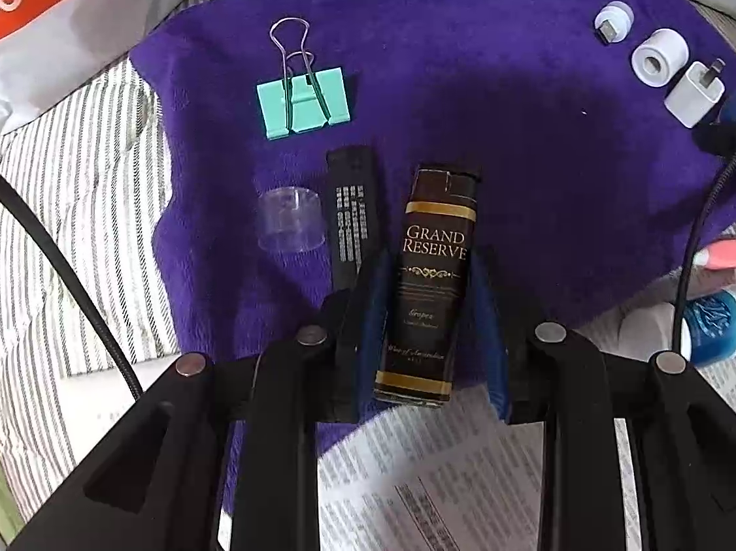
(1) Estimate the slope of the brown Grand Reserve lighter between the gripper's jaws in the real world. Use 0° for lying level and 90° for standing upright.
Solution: 3°
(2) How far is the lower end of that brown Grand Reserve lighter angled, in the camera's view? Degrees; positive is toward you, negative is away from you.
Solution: 8
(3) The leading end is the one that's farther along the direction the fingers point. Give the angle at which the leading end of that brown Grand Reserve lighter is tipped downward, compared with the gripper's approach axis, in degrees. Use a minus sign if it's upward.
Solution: -48
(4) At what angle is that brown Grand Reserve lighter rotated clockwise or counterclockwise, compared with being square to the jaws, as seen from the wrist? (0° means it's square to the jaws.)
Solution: CW by 11°
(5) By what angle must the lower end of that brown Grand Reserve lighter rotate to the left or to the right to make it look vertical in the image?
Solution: Turn it right by 8°
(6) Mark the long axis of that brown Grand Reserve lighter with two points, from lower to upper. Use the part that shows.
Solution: (409, 404) and (444, 166)
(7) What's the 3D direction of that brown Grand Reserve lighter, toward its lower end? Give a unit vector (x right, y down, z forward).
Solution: x=-0.18, y=0.97, z=-0.14
